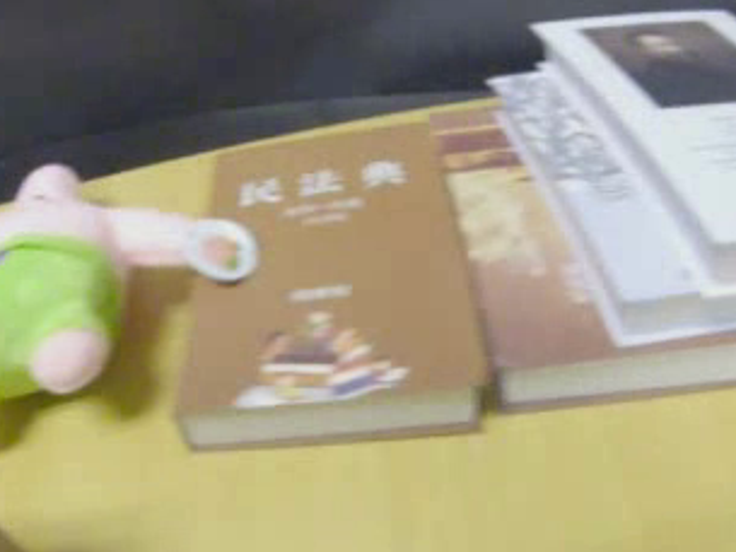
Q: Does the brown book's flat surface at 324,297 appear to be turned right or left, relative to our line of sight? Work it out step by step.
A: Normal (right, down, forward): (-0.17, -0.72, -0.67)
Result: Left.
